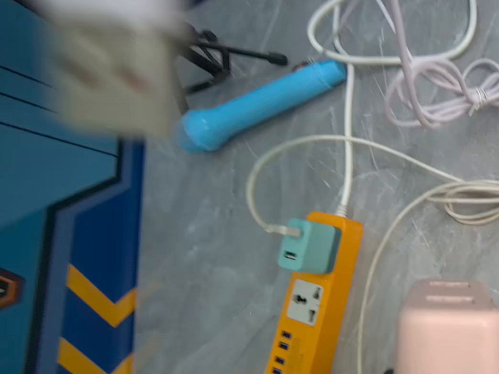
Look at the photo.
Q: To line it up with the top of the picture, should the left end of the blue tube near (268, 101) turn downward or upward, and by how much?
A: turn it 25° up
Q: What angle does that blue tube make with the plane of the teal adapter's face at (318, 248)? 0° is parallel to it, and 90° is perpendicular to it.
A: 63°
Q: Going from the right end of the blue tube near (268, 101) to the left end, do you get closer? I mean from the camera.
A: no
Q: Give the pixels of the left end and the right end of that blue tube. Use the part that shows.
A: (178, 143) and (344, 66)
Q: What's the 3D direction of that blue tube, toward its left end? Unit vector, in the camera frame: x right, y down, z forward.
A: [-0.69, 0.32, 0.64]
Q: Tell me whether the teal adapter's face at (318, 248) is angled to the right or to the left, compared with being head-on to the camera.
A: right
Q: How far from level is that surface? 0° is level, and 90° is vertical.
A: 89°
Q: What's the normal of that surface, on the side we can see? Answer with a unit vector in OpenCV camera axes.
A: [0.59, 0.11, -0.80]
